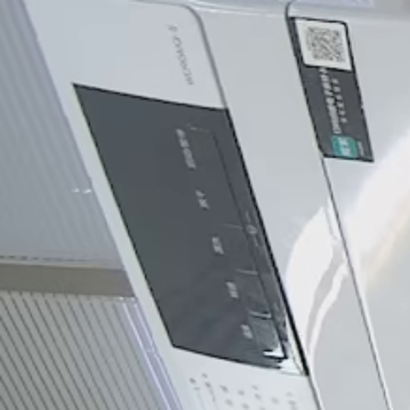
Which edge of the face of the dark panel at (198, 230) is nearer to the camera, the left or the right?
The right edge

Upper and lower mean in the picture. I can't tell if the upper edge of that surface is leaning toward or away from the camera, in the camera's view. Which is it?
Toward the camera

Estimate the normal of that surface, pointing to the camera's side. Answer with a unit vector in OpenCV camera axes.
[-0.63, 0.46, -0.63]

